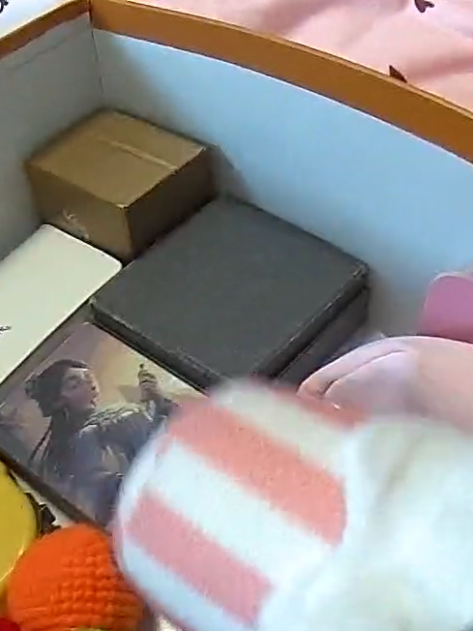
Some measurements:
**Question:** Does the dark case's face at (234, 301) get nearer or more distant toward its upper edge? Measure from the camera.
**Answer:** more distant

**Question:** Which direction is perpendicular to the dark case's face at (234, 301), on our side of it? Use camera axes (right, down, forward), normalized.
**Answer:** (-0.07, -0.61, -0.79)

